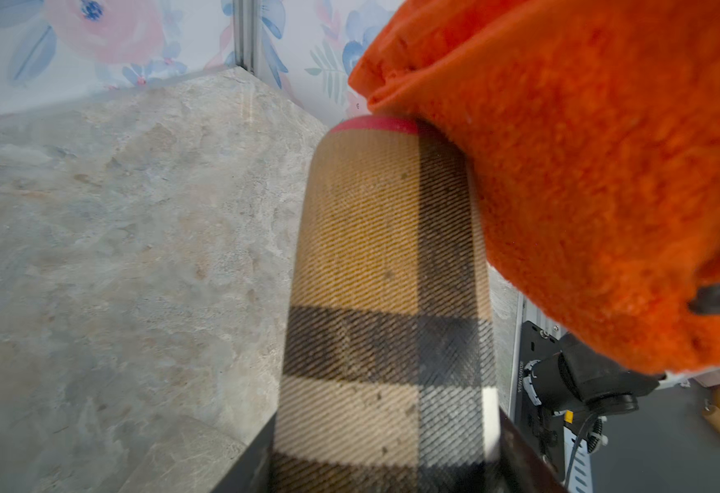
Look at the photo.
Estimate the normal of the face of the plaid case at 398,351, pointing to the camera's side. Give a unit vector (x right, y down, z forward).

(0.02, -0.24, -0.97)

